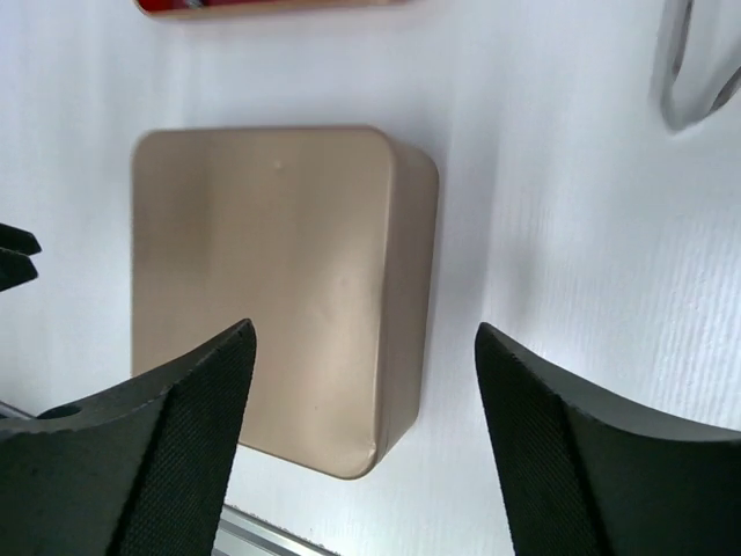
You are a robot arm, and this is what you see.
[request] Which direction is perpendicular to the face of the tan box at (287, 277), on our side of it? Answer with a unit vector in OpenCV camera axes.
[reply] (-0.42, 0.09, -0.90)
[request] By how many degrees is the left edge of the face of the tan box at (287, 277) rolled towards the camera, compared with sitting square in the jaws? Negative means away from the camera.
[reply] -25
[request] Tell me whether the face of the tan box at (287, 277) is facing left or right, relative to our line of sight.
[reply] Left.
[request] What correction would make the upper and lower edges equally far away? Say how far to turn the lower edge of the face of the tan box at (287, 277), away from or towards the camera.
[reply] Turn it towards the camera by 7 degrees.
